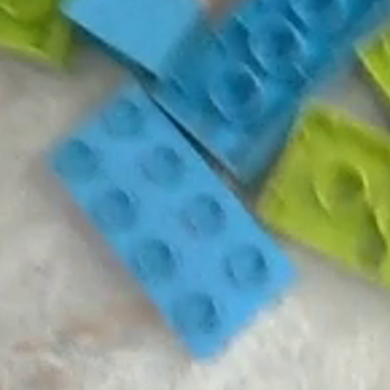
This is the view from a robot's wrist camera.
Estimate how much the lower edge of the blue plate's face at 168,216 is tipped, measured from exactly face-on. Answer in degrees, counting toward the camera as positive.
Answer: 7
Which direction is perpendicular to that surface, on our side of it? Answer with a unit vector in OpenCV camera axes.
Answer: (-0.12, -0.14, -0.98)
